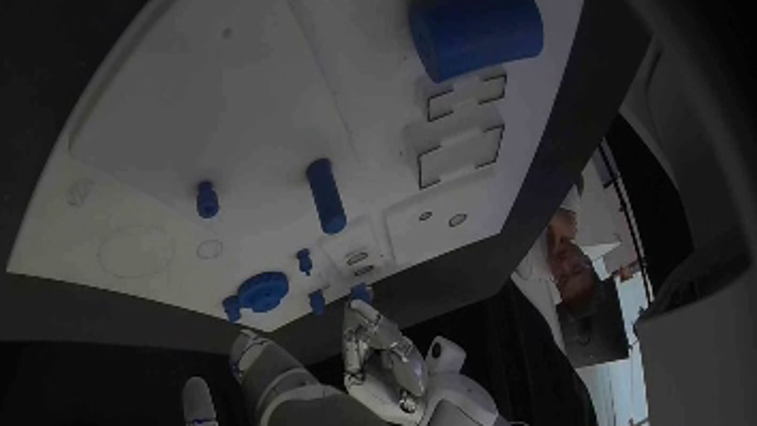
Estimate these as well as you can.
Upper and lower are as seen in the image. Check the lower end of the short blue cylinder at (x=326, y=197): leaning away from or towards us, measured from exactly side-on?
Towards.

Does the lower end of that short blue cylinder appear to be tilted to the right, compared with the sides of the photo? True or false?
True.

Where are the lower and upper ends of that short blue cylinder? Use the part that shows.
(x=336, y=233) and (x=315, y=161)

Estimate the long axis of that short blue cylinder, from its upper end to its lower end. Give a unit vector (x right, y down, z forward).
[0.31, 0.86, -0.41]

